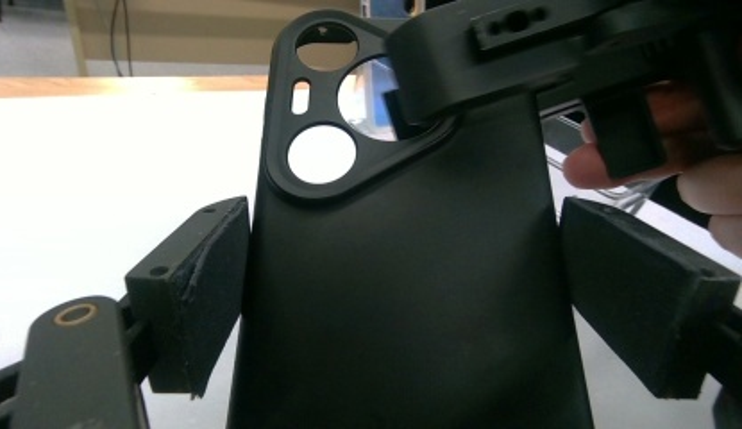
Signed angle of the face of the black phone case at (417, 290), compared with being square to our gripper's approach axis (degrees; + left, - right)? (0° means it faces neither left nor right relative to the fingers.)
3
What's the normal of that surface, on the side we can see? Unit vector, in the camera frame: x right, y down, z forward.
x=-0.03, y=-0.28, z=-0.96
